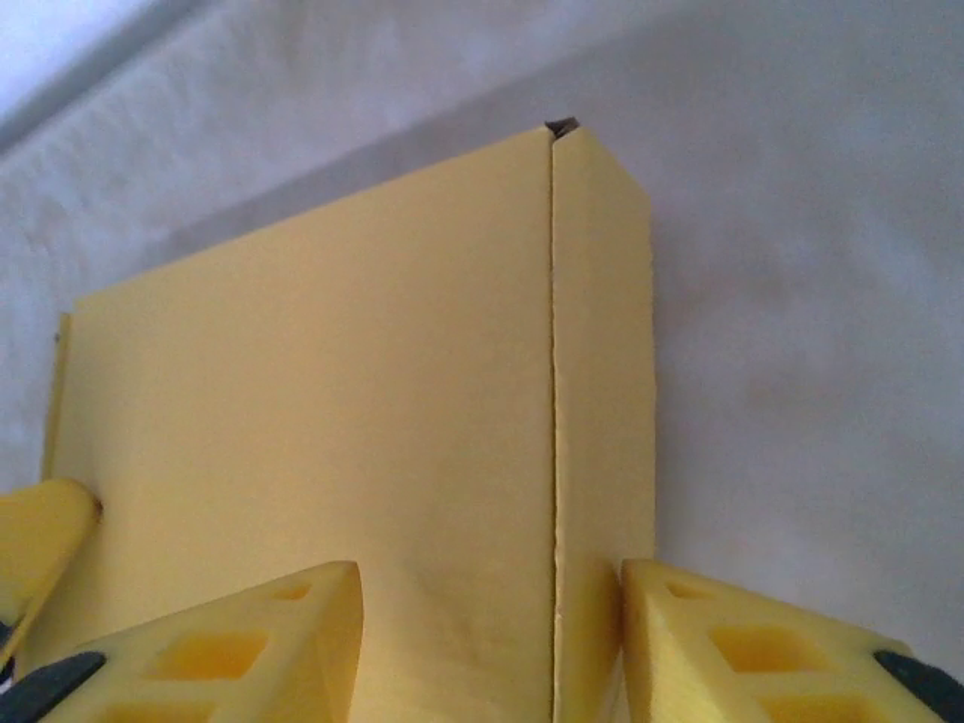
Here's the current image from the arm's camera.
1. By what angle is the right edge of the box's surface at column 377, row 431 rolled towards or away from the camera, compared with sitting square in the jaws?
Towards by 37°.
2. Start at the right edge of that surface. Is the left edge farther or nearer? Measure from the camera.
Farther.
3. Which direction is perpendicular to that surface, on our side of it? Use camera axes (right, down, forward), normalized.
(-0.60, -0.16, -0.79)
